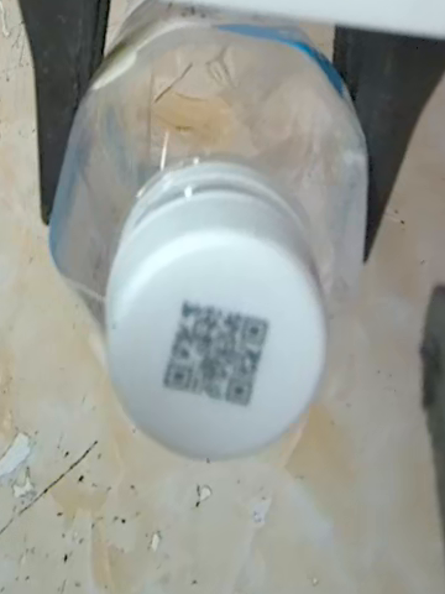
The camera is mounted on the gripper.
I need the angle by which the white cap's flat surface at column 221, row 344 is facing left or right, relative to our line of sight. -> right by 1°
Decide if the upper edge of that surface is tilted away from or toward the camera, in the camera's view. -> toward the camera
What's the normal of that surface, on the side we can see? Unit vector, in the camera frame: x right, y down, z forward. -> x=0.02, y=0.43, z=-0.90
